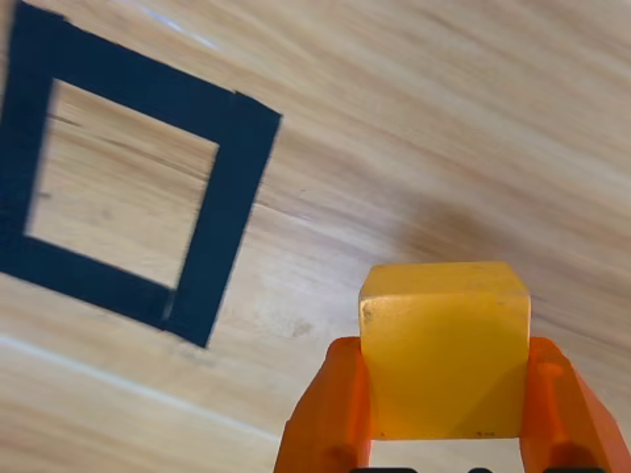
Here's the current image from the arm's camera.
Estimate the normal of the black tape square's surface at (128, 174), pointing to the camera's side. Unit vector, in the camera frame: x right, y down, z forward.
(-0.20, 0.12, -0.97)
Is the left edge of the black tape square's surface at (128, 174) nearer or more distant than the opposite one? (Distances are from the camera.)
more distant
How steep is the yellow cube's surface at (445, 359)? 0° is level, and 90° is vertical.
6 degrees
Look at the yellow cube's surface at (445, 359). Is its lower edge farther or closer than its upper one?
farther
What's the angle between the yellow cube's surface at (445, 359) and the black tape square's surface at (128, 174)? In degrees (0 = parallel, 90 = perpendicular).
6 degrees
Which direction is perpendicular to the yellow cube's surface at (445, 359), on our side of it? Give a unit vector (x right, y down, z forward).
(-0.22, 0.22, -0.95)
